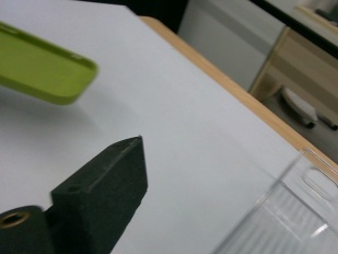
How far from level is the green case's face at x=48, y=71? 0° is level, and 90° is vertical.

5 degrees

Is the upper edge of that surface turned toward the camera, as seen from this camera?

No

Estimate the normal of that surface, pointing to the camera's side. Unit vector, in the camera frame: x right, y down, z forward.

(0.31, -0.66, -0.68)

